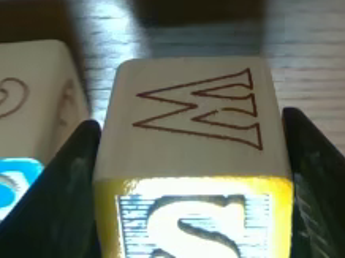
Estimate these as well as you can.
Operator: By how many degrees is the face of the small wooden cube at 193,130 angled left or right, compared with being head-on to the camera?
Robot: 2 deg left
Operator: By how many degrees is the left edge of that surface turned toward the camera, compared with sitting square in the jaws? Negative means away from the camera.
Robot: -3
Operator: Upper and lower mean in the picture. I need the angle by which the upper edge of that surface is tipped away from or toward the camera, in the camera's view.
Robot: 44 deg away from the camera
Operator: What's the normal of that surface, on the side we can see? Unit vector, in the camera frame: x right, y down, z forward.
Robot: (-0.05, -0.69, -0.72)
